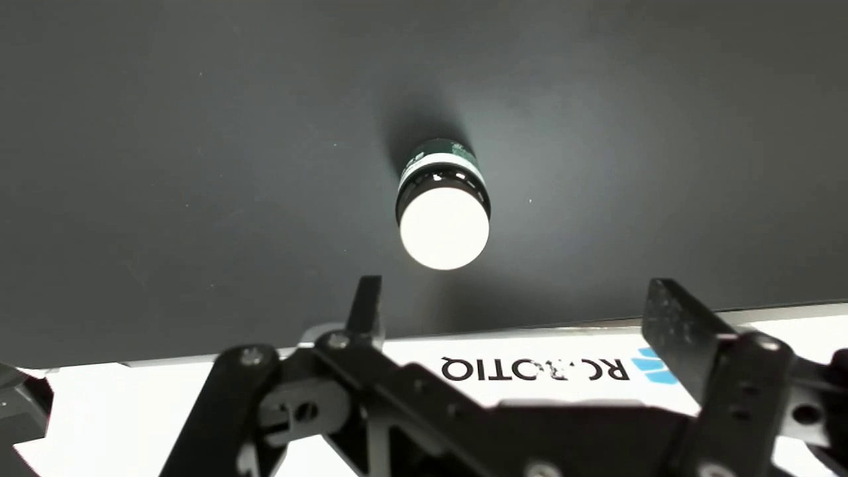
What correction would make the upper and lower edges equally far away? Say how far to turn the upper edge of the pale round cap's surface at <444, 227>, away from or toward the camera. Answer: Turn it away from the camera by 22 degrees.
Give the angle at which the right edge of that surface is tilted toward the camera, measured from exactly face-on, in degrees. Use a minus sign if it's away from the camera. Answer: 1
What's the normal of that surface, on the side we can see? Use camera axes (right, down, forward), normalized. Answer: x=-0.05, y=0.39, z=-0.92
